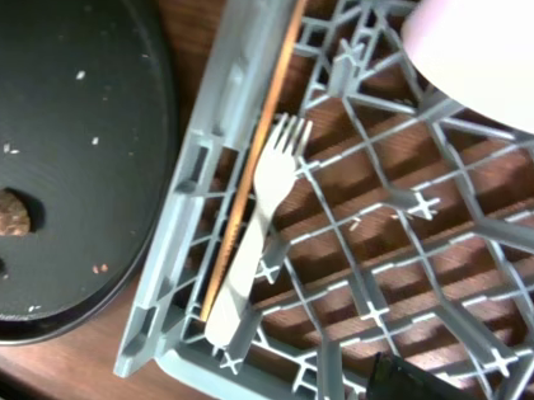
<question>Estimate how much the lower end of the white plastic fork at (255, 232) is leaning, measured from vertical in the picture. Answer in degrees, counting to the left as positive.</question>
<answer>19</answer>
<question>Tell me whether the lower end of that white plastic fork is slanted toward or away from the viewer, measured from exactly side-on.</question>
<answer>away</answer>
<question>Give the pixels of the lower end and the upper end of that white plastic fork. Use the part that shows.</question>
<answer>(216, 346) and (294, 116)</answer>
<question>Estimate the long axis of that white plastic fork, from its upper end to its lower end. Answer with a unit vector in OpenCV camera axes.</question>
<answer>[-0.31, 0.95, 0.08]</answer>
